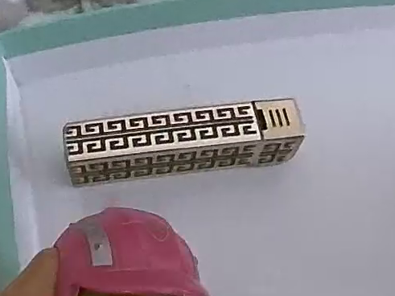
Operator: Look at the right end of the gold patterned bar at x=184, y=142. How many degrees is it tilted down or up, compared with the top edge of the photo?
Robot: up by 7°
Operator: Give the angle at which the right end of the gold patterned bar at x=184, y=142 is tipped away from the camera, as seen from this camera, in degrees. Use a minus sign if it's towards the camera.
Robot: 9
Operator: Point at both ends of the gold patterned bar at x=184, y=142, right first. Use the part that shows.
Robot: x=304, y=129 and x=64, y=158
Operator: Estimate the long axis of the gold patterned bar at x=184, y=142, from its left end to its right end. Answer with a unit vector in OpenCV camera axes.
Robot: x=0.98, y=-0.12, z=0.18
